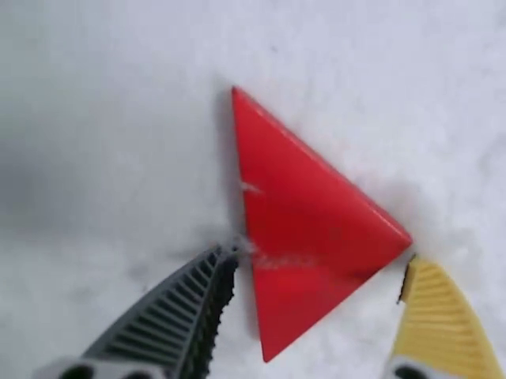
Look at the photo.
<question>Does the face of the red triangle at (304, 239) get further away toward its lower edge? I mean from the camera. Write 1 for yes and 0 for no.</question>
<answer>1</answer>
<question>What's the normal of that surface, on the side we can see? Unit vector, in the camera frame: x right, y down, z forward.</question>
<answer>[-0.08, 0.34, -0.94]</answer>
